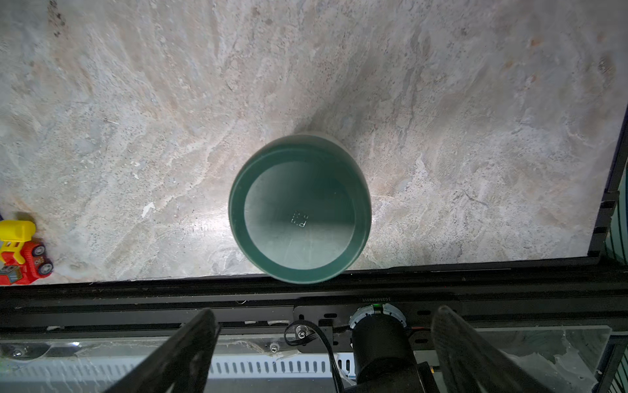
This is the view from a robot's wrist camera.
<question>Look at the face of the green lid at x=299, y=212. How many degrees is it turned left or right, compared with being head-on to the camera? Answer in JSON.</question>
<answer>{"direction": "left", "degrees": 6}</answer>
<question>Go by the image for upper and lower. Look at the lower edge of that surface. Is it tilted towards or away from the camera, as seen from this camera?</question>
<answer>Away.</answer>
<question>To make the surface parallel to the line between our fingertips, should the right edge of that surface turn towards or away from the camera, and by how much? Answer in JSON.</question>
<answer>{"turn": "none", "degrees": 0}</answer>
